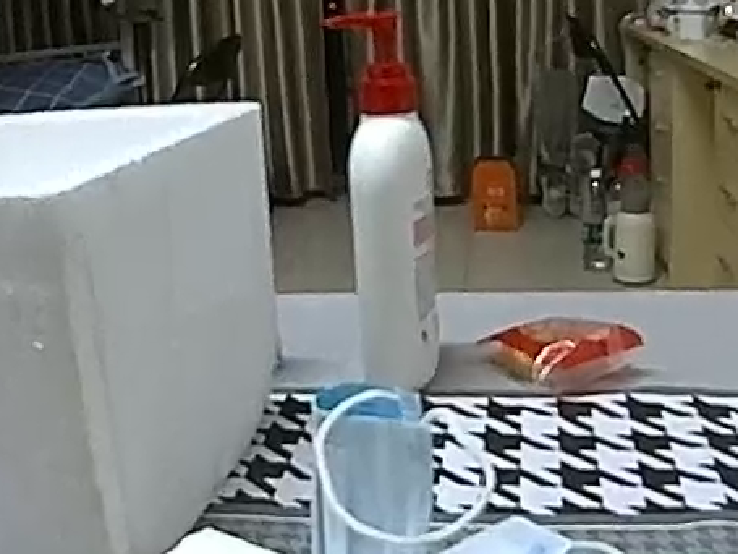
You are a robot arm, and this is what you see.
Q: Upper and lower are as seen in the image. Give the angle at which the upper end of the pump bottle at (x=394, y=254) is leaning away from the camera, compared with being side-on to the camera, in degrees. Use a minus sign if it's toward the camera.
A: -17
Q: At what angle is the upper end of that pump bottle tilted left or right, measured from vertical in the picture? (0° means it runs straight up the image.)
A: Left by 2 deg.
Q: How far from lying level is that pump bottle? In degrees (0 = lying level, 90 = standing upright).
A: 89 deg.
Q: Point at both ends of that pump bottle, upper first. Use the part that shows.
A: (x=388, y=116) and (x=399, y=391)
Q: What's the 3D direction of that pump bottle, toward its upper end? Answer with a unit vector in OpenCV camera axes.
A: x=-0.05, y=-0.95, z=-0.30
